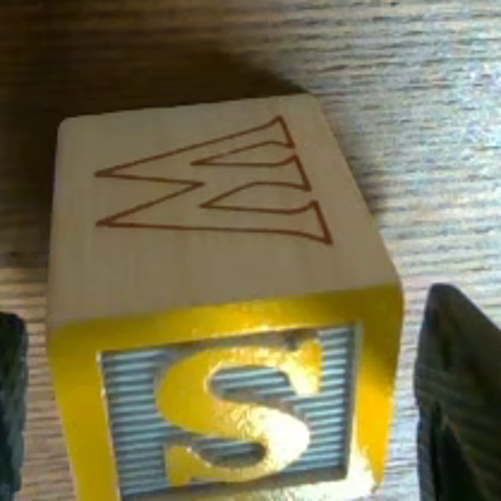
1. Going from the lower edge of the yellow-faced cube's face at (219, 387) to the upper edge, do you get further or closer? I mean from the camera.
Closer
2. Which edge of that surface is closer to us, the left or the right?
The left edge
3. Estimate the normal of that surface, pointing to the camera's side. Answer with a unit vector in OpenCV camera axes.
[0.16, 0.65, -0.74]
